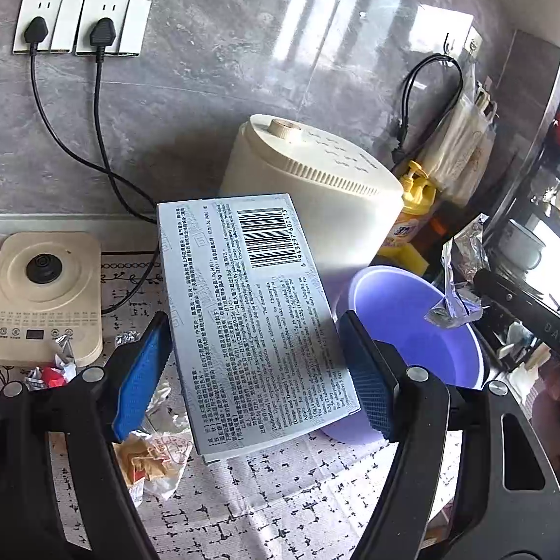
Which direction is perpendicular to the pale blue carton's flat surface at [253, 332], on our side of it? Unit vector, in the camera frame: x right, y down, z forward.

x=0.27, y=-0.35, z=-0.90

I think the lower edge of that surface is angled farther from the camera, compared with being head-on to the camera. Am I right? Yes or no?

no

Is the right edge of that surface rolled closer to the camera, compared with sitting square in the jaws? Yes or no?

no

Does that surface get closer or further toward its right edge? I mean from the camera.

further

